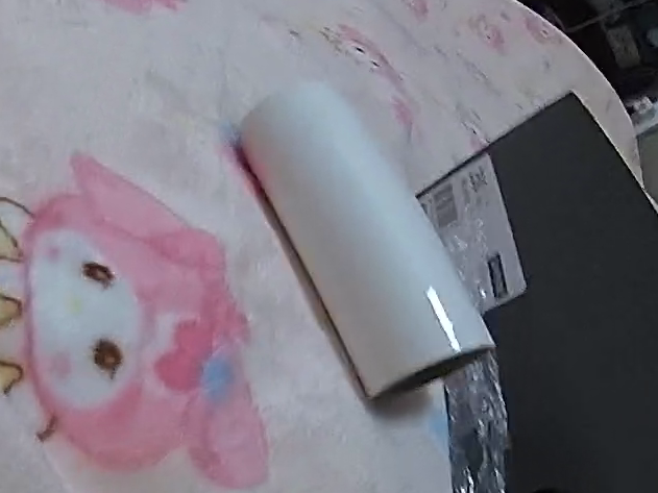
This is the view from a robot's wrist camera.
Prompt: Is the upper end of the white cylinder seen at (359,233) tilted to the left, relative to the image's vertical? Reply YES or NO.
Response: YES

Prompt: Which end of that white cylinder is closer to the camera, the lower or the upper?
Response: lower

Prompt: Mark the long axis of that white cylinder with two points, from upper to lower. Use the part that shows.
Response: (277,93) and (429,380)

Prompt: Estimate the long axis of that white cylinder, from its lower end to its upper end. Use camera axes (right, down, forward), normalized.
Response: [-0.41, -0.86, 0.30]

